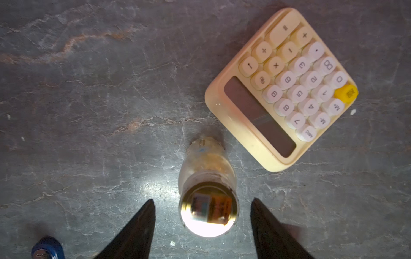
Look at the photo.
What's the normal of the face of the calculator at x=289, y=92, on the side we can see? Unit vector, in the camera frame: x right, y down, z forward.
x=0.03, y=0.16, z=-0.99
